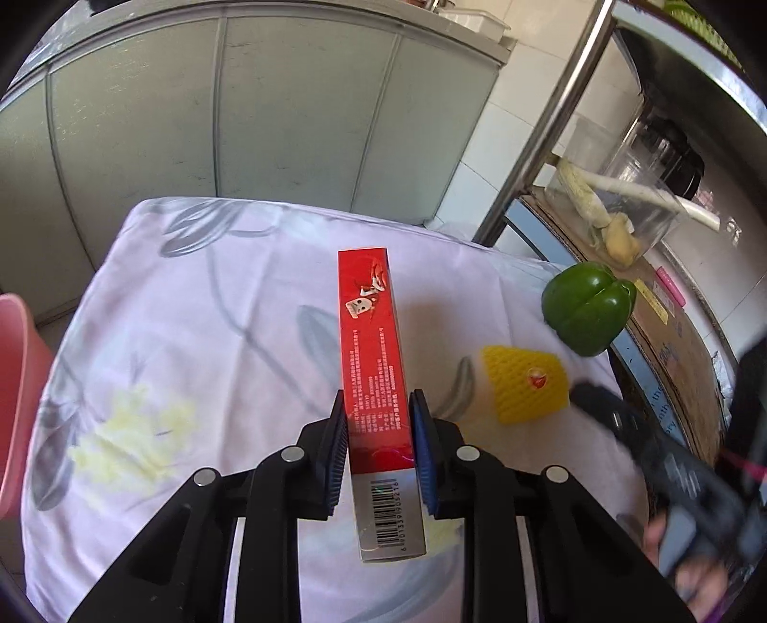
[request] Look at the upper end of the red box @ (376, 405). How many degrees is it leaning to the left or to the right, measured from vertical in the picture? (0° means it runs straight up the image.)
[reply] 6 deg left.
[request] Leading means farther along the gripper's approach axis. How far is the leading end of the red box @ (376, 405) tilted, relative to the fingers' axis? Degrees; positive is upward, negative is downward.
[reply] 47
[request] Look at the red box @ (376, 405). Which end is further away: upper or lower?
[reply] Upper.
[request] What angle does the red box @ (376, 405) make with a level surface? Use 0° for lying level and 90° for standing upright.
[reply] 5 deg.
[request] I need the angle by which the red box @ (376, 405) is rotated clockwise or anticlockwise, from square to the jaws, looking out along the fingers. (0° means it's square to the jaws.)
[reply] 8 deg anticlockwise.
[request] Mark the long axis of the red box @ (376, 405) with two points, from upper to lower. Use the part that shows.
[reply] (362, 247) and (392, 560)
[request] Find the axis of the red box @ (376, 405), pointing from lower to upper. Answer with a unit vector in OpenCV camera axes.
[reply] x=-0.10, y=-0.86, z=0.50
